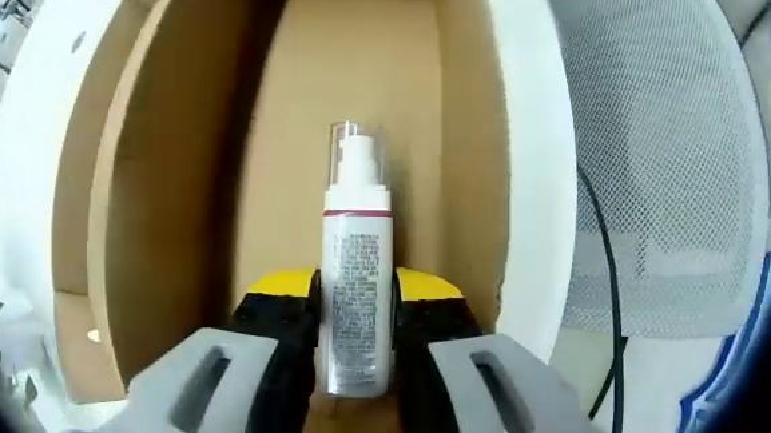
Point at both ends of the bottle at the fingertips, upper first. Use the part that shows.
(x=358, y=122) and (x=354, y=397)

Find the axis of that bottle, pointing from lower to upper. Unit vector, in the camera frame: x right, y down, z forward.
[-0.02, -0.98, 0.22]

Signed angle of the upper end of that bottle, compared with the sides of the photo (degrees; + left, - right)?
-1

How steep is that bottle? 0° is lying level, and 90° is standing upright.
12 deg

